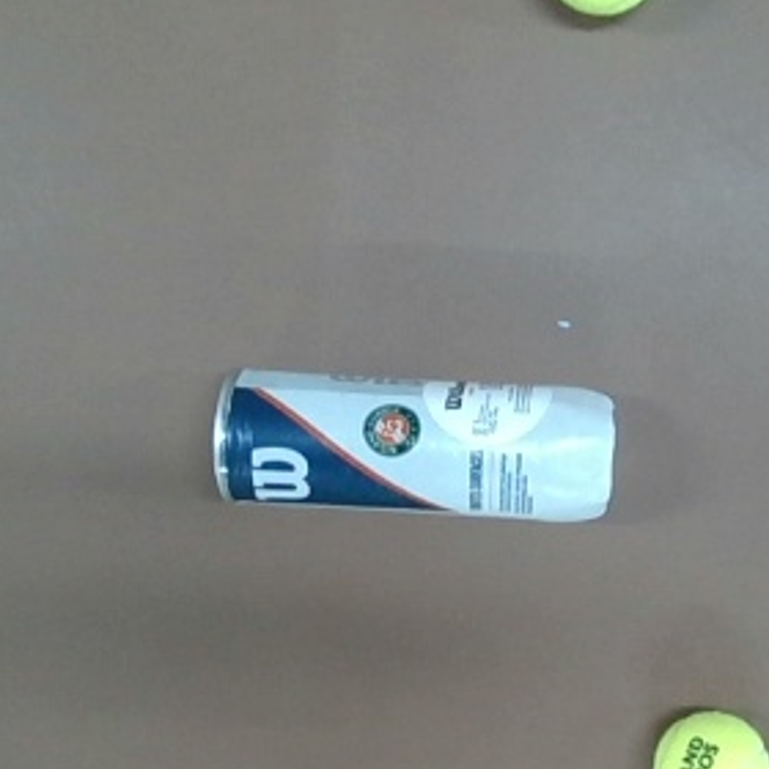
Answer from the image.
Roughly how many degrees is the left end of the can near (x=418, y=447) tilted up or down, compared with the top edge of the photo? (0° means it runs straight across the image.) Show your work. Ends: left (x=216, y=439); right (x=613, y=455)
Result: 2 degrees up.
